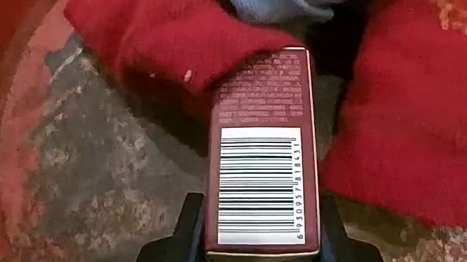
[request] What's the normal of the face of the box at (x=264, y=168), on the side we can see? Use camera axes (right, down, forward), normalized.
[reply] x=-0.06, y=-0.47, z=-0.88
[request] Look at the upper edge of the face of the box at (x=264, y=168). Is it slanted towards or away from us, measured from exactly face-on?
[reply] away
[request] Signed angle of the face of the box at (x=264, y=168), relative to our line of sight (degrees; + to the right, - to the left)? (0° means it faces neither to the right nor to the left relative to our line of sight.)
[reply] 0
